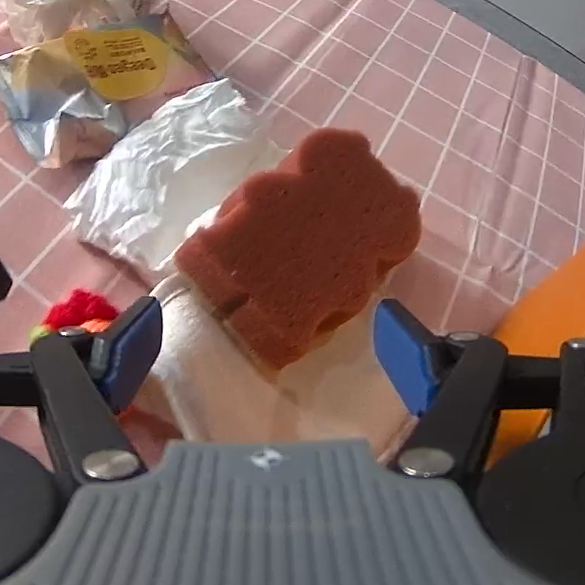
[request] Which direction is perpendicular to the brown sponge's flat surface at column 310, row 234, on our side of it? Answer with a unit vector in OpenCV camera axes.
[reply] [0.46, -0.33, -0.82]
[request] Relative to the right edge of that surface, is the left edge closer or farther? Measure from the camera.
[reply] closer
